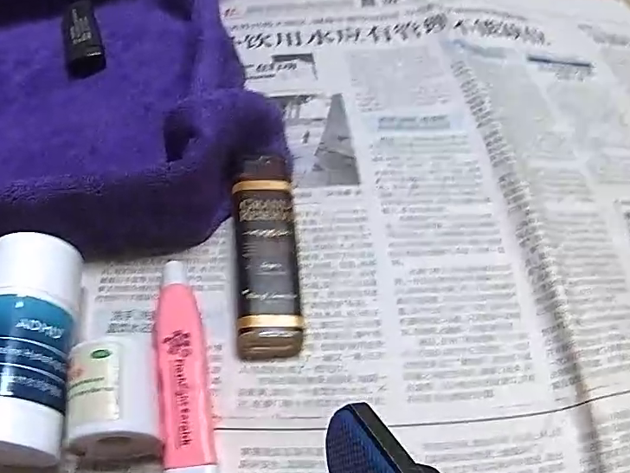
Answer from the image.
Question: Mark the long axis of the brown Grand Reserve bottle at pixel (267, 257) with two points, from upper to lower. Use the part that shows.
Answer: (261, 156) and (269, 359)

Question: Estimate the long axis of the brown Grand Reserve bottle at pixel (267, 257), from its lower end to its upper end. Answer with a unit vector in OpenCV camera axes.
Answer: x=-0.08, y=-0.84, z=0.54

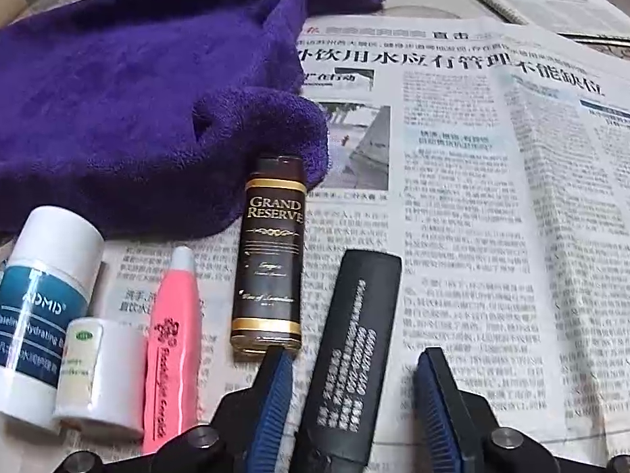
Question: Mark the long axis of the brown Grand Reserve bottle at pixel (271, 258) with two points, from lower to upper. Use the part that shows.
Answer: (266, 362) and (279, 155)

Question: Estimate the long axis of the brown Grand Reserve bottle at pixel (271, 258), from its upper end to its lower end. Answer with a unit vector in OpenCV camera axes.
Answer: x=-0.01, y=0.87, z=-0.49

